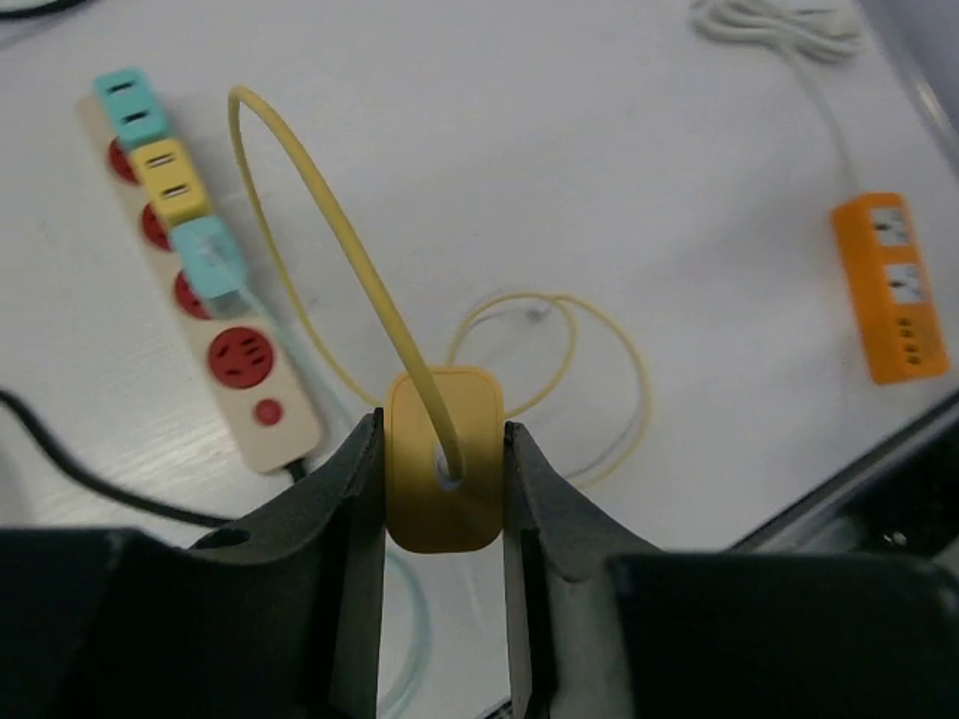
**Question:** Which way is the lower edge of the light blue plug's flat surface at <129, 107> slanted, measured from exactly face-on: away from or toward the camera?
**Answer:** toward the camera

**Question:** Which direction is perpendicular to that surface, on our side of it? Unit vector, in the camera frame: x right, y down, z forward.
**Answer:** [0.18, -0.19, -0.97]

